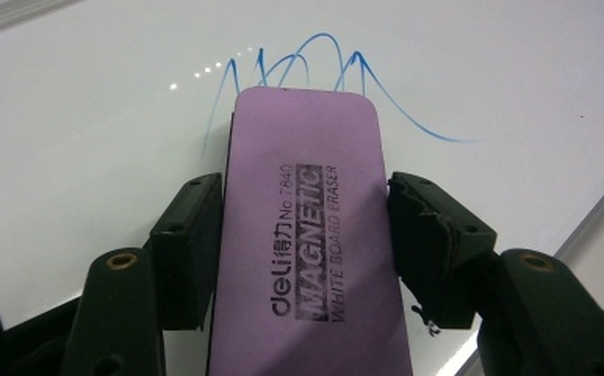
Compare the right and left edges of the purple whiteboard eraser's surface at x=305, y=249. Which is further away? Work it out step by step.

Normal (right, down, forward): x=0.13, y=-0.45, z=-0.88
Result: Right.

